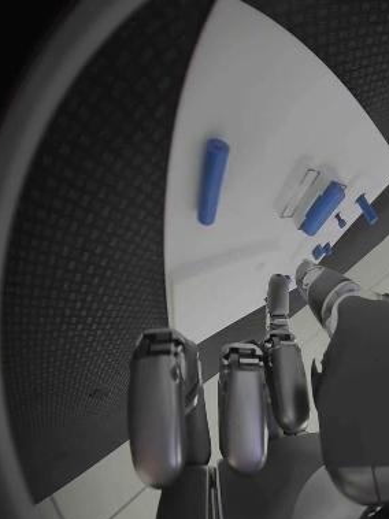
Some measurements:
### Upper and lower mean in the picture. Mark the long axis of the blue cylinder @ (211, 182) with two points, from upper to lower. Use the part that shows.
(219, 140) and (205, 225)

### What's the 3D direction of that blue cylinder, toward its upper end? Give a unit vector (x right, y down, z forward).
x=0.02, y=-0.61, z=-0.79

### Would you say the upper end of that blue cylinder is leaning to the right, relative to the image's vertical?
yes

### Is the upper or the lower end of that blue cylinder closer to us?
the upper end

